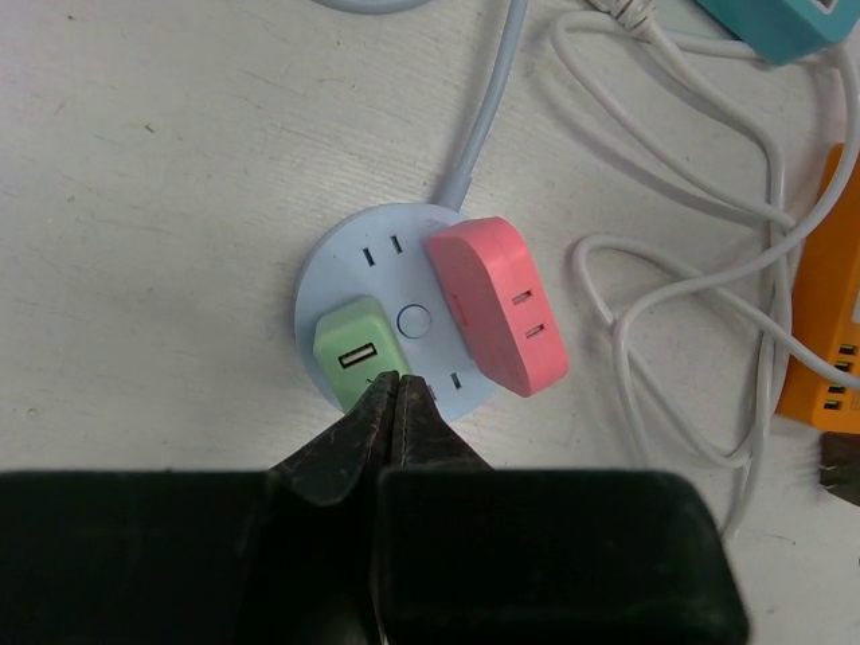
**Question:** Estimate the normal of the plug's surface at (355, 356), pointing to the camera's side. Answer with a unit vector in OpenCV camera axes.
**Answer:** (0.14, 0.18, -0.97)

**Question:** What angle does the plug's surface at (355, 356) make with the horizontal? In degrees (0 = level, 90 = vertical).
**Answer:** 5°

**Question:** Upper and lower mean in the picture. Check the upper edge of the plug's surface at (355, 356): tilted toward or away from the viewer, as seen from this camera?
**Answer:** toward

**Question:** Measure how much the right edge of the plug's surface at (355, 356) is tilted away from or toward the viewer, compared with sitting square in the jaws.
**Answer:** away by 8°

